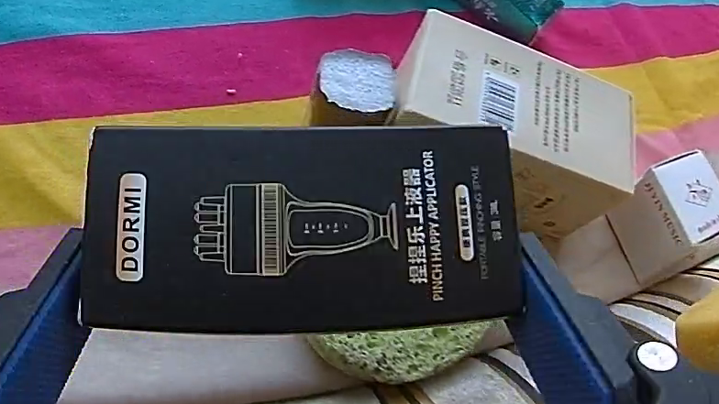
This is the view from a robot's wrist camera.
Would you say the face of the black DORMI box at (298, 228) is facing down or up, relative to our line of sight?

Up

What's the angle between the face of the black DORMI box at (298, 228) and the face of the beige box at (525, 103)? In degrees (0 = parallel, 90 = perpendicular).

12°

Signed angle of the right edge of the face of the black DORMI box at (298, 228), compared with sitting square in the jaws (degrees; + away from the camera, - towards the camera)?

2

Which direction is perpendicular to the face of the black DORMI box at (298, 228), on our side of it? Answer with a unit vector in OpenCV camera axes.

(0.16, -0.21, -0.97)

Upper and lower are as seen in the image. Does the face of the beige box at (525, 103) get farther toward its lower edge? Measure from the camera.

No

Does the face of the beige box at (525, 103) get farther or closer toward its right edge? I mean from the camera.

Farther

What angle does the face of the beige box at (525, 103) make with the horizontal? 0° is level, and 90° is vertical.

0°

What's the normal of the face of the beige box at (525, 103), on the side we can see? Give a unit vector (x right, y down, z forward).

(0.26, -0.37, -0.89)

